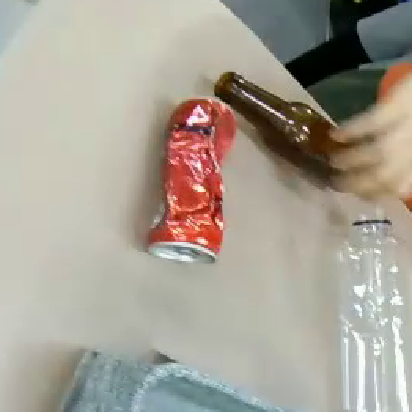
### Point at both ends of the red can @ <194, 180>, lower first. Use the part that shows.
<185, 262> and <205, 98>

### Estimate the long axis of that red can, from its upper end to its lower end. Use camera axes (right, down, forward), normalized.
[-0.09, 0.92, -0.39]

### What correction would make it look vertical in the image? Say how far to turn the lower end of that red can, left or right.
turn it right by 7 degrees

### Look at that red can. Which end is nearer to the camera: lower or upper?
the lower end

